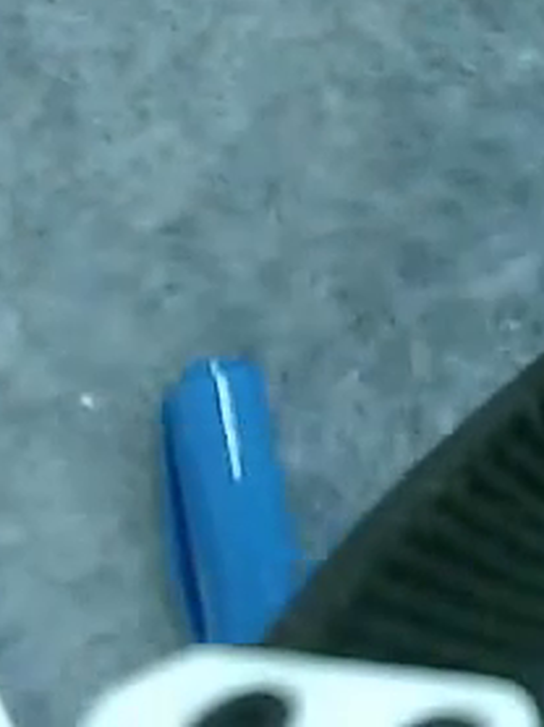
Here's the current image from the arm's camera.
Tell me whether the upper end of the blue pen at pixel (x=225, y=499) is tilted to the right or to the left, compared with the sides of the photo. left
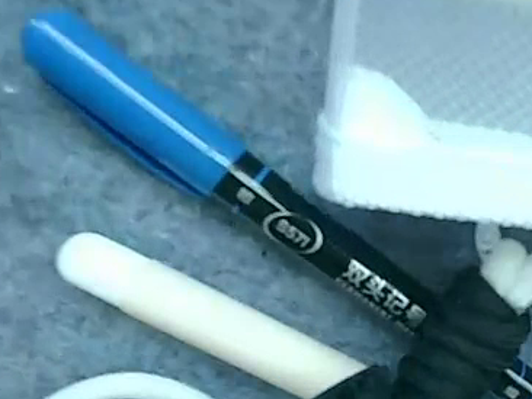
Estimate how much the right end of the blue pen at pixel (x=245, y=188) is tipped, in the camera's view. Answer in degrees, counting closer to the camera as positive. 3
